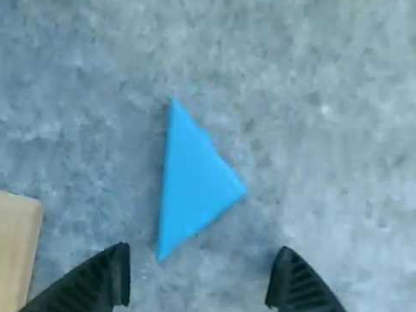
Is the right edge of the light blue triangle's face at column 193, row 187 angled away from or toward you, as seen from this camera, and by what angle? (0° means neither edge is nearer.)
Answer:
away by 3°
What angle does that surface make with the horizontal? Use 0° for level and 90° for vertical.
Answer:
1°
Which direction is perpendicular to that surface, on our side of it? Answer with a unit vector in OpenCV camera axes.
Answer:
x=0.10, y=0.04, z=-0.99
